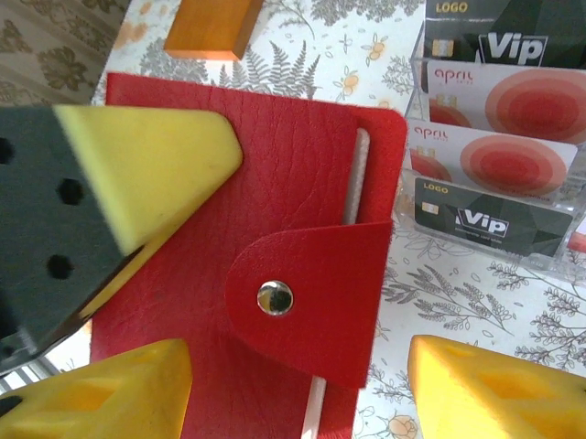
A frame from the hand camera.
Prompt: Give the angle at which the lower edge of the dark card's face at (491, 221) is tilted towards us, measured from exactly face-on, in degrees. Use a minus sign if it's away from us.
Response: -47

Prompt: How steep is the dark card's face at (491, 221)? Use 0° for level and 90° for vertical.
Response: 60 degrees

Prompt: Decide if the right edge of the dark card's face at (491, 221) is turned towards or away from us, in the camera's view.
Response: Towards

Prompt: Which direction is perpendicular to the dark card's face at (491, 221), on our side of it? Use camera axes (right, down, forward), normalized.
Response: [-0.55, 0.71, -0.45]

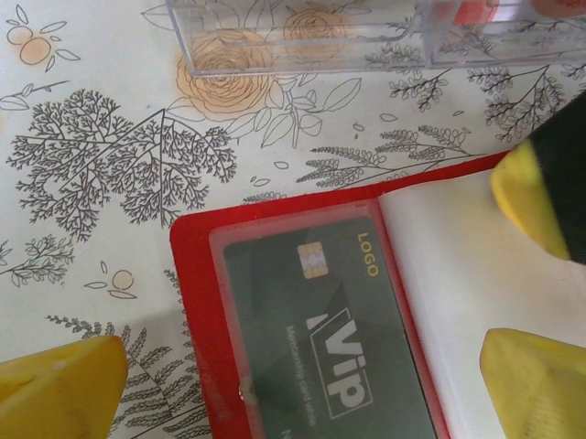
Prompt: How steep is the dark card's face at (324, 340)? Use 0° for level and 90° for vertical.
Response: 6 degrees

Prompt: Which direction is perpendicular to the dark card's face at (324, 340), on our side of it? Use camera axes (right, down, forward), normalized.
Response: [0.13, -0.20, -0.97]

